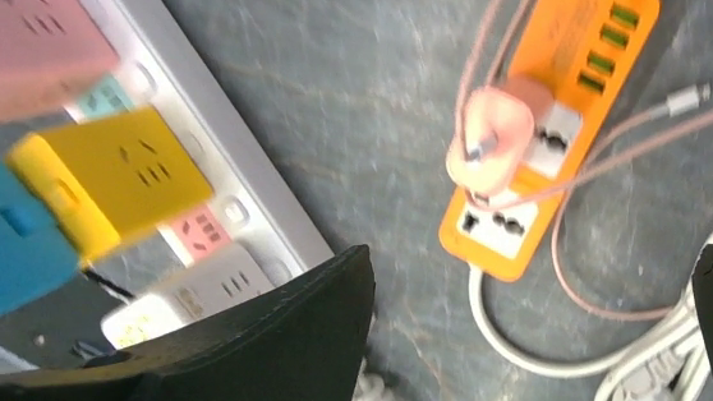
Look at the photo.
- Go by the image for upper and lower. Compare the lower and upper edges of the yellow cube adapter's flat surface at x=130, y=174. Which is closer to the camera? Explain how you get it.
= Normal (right, down, forward): [0.70, -0.39, -0.60]
Result: The lower edge
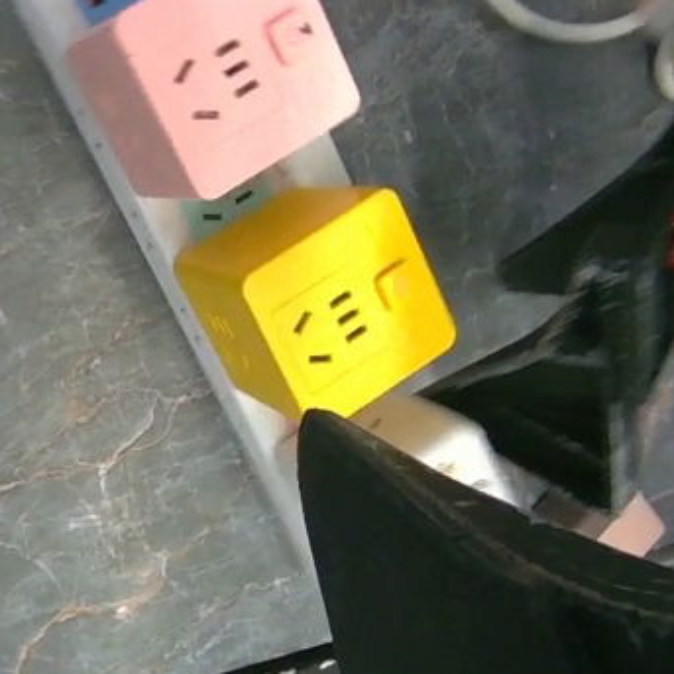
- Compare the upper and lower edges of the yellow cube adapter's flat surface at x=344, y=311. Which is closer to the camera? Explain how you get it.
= Normal (right, down, forward): [0.50, 0.17, -0.85]
Result: The upper edge
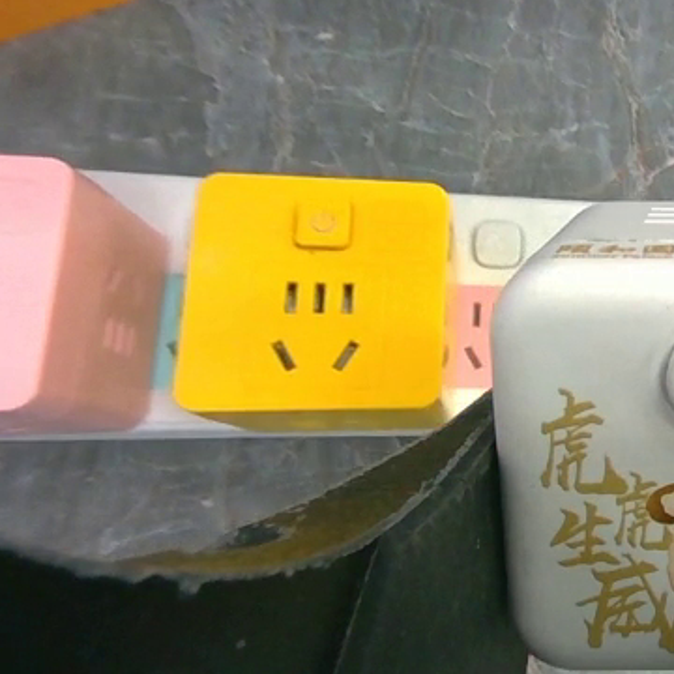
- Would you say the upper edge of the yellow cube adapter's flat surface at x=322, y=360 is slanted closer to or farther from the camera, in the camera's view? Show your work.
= Normal (right, down, forward): [-0.17, -0.18, -0.97]
Result: Farther from the camera
